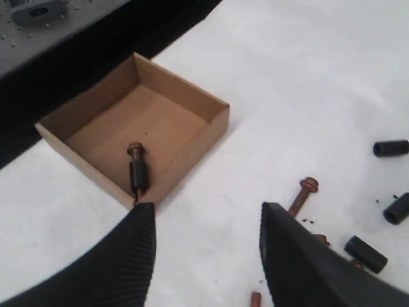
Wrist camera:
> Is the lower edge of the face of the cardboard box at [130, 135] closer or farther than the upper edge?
Closer
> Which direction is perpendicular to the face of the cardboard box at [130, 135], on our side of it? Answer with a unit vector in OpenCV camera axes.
x=0.00, y=-0.51, z=-0.86
